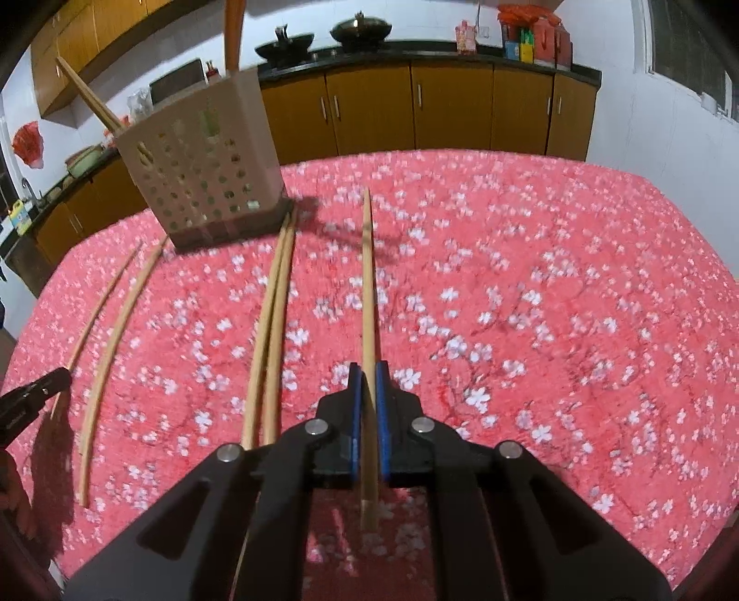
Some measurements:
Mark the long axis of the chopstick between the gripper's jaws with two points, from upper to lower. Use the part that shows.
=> column 367, row 189 and column 370, row 531
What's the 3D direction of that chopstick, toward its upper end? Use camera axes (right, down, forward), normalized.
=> (-0.01, -0.72, 0.69)
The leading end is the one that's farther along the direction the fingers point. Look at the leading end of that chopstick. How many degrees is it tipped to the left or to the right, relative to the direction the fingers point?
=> 0 deg
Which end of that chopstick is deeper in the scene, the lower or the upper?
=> upper
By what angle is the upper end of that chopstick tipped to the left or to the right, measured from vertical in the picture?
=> 0 deg
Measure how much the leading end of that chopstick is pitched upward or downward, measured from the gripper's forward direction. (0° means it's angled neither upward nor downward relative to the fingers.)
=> up by 31 deg
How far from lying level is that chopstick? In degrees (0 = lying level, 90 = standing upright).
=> 3 deg
